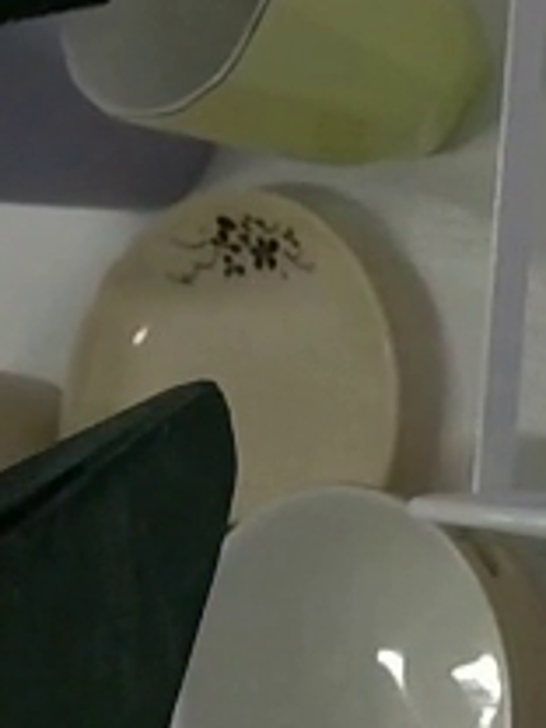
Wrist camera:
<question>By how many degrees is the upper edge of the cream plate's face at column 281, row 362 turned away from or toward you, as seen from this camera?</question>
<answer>Away by 2°</answer>
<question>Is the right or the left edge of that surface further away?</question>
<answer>Left</answer>
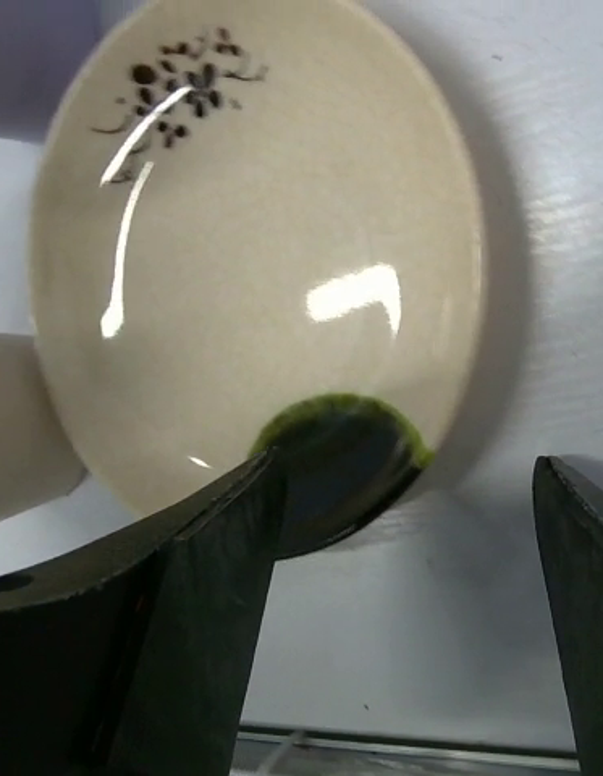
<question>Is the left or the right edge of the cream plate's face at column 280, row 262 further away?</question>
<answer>Left</answer>
